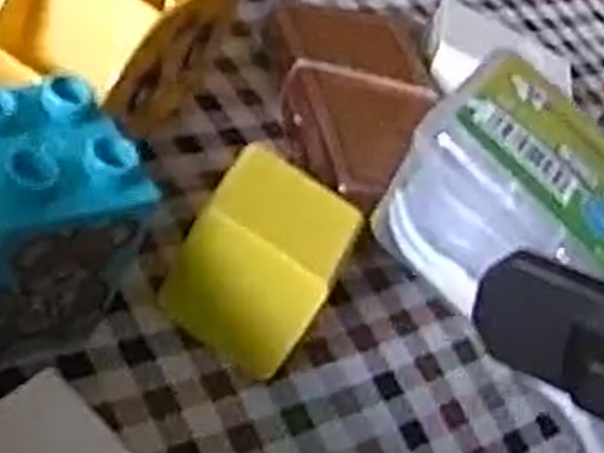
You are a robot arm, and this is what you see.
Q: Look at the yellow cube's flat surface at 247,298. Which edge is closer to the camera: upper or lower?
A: the upper edge
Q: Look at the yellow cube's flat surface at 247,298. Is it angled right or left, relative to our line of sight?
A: left
